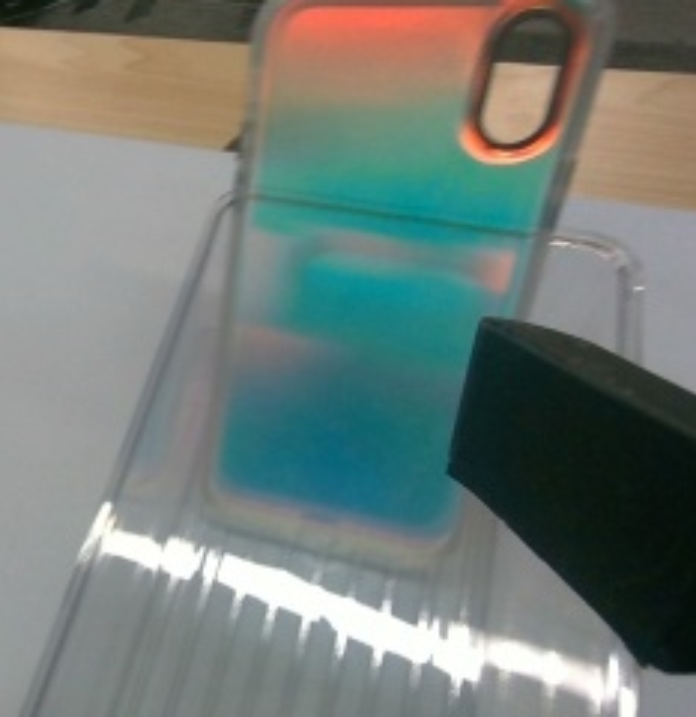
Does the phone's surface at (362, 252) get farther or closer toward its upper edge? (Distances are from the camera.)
closer
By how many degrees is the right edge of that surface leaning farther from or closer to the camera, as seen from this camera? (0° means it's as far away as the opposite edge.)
farther by 3°
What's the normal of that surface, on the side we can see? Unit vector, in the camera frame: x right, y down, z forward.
[0.02, 0.32, -0.95]
